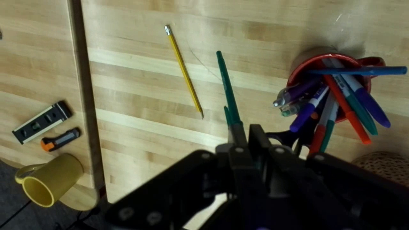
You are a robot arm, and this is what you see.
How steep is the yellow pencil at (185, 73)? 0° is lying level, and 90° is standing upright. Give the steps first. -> Ends: upper (166, 25); lower (202, 118)
Axis, lower to upper (right, down, forward): (-0.34, -0.89, -0.31)
Up: (-0.29, 0.41, -0.86)
Result: 0 degrees.
